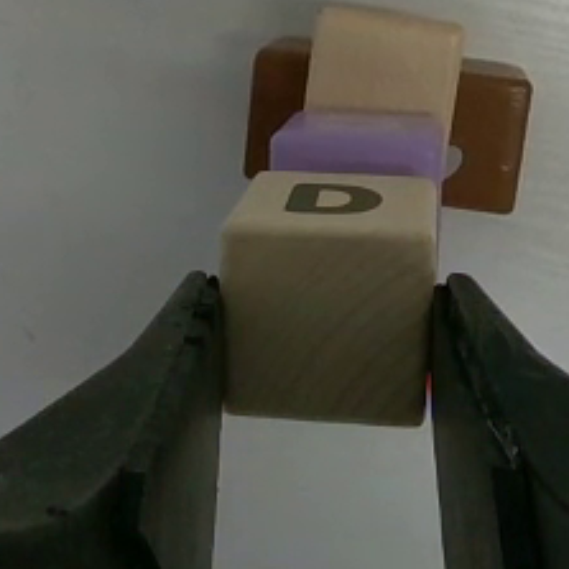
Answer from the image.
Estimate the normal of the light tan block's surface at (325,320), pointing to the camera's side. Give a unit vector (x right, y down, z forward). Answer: x=-0.10, y=0.33, z=-0.94
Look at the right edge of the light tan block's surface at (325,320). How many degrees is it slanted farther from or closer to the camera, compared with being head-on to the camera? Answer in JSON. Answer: {"direction": "closer", "degrees": 4}
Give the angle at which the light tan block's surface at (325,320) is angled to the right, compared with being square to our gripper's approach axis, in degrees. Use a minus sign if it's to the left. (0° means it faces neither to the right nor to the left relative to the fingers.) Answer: -3
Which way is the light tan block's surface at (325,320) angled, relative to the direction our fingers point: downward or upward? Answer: up
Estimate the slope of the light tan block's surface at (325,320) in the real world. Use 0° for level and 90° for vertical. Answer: 4 deg
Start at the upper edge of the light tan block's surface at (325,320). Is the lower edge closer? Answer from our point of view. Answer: no
